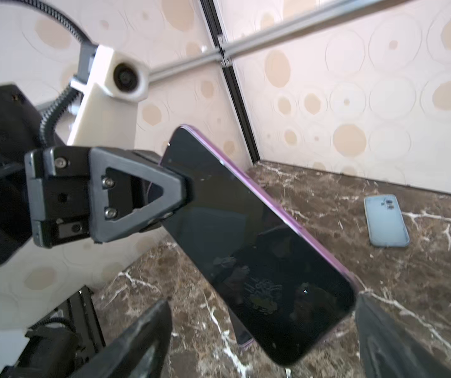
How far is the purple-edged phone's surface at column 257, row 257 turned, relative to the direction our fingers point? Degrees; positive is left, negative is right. 28
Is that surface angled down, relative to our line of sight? Yes
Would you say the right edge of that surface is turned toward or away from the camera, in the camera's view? Toward
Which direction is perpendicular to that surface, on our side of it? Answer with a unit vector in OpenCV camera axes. [-0.59, 0.07, -0.81]
